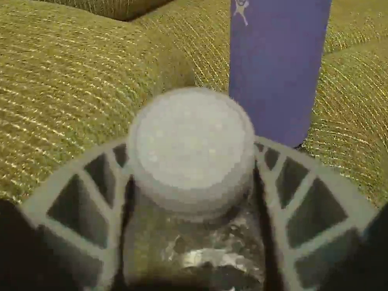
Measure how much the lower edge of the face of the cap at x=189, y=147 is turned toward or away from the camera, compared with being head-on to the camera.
toward by 19°
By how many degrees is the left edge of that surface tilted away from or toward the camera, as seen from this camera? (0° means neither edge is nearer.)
away by 1°
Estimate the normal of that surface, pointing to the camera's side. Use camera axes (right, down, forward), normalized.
x=0.00, y=-0.33, z=-0.94
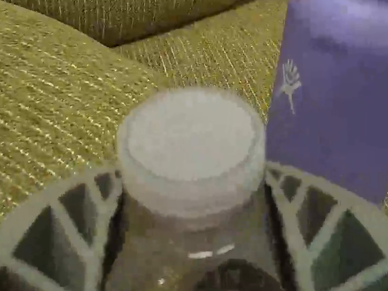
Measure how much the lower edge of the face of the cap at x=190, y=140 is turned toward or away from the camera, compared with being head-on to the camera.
toward by 39°
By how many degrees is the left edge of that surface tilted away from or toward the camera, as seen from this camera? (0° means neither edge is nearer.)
away by 1°
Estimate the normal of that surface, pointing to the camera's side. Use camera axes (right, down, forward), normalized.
x=0.00, y=-0.63, z=-0.78
